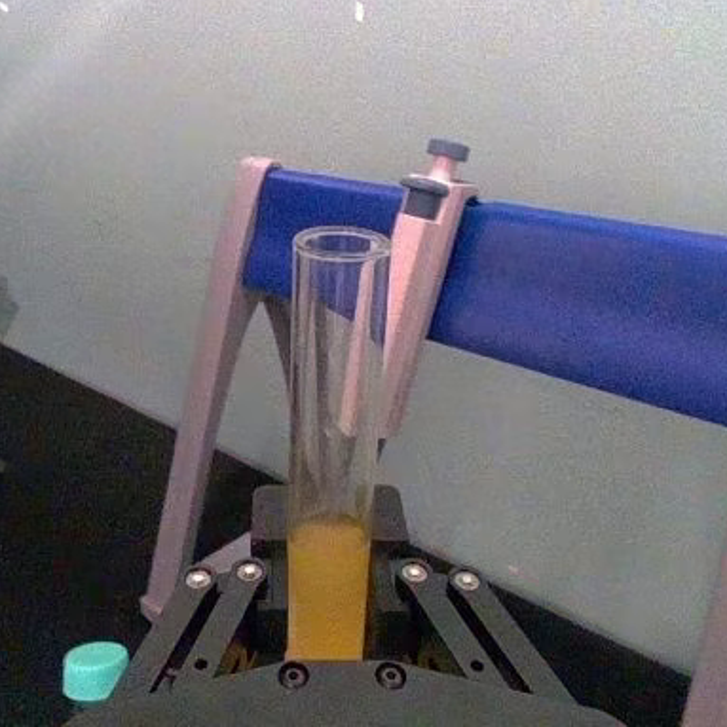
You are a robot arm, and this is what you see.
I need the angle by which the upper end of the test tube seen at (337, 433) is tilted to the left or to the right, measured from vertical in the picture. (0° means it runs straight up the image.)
3 deg right

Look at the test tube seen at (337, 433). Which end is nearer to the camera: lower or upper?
Upper

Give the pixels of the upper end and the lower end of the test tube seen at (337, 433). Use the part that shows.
(348, 228) and (324, 661)

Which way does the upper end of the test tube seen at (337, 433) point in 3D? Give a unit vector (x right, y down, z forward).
(0.06, -0.89, -0.45)

